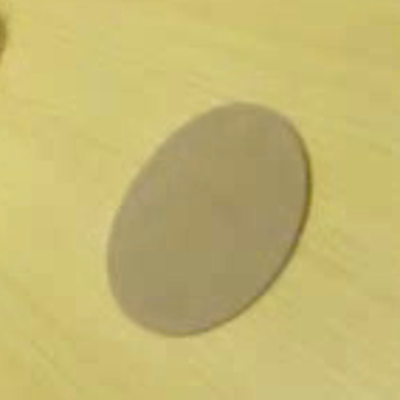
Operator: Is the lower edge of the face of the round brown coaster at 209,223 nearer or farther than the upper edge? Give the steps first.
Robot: Normal (right, down, forward): [-0.66, -0.41, -0.63]
Result: Nearer.
